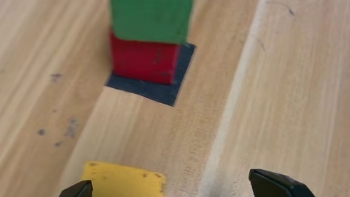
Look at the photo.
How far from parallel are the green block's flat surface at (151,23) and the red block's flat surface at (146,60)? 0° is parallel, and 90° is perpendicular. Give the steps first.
Normal (right, down, forward): x=-0.08, y=0.79, z=-0.61
Other normal: x=-0.16, y=0.81, z=-0.56
Result: 5°
